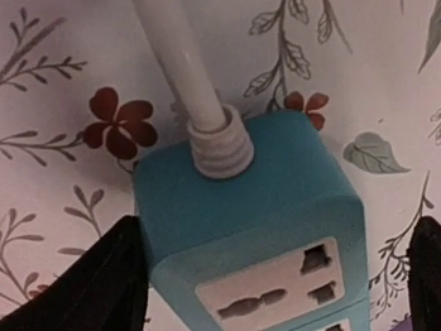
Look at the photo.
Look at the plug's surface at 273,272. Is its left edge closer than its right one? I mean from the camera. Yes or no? yes
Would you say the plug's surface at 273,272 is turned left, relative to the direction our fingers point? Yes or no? no
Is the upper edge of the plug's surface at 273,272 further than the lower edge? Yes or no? no
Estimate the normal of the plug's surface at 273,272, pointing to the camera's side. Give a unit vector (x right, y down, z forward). [0.20, 0.65, -0.74]
